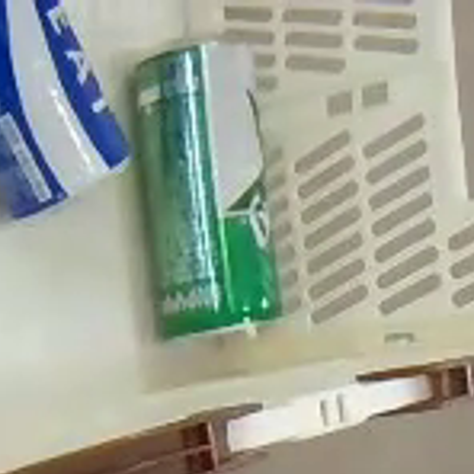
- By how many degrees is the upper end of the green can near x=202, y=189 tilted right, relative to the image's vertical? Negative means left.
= -7
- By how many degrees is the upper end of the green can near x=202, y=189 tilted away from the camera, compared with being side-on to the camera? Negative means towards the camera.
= 6
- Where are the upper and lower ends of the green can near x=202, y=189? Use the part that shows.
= x=185, y=46 and x=222, y=332
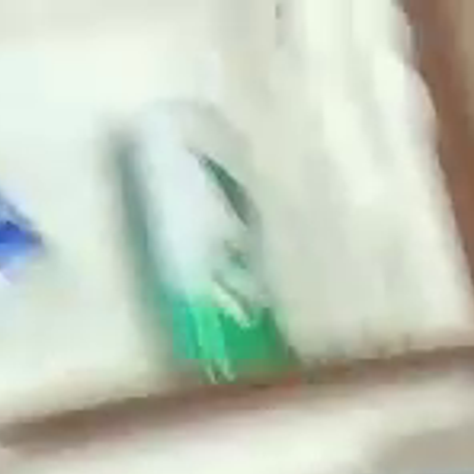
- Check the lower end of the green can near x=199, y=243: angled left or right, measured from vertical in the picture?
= right
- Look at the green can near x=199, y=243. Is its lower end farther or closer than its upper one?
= closer
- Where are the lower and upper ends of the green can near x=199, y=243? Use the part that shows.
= x=233, y=380 and x=165, y=106
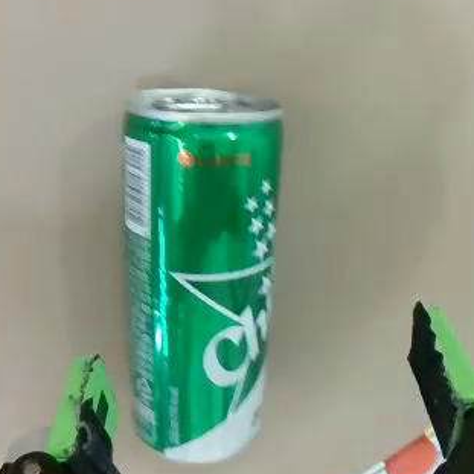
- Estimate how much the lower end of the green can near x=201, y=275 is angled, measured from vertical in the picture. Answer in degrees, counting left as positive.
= 3
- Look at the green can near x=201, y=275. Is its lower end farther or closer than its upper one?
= farther
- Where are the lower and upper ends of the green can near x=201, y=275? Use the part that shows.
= x=193, y=462 and x=210, y=89
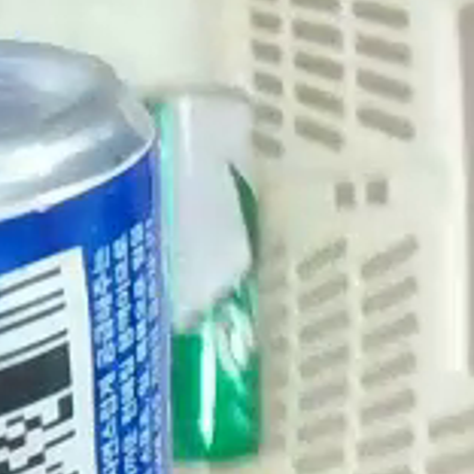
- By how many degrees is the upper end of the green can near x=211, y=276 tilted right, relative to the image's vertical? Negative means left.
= -3
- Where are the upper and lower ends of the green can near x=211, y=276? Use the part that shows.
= x=197, y=89 and x=219, y=463
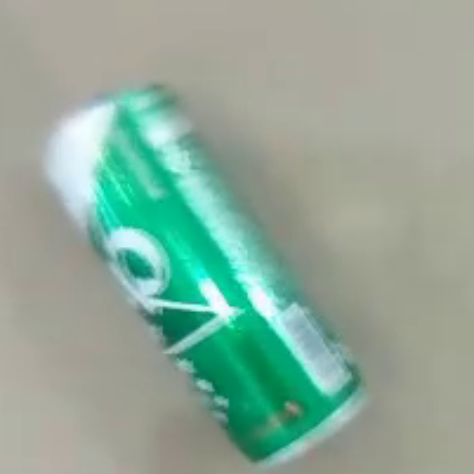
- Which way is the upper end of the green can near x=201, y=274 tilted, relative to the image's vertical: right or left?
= left
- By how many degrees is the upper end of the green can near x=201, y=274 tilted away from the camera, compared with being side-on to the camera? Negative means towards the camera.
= 2
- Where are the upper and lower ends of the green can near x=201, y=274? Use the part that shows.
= x=85, y=105 and x=322, y=441
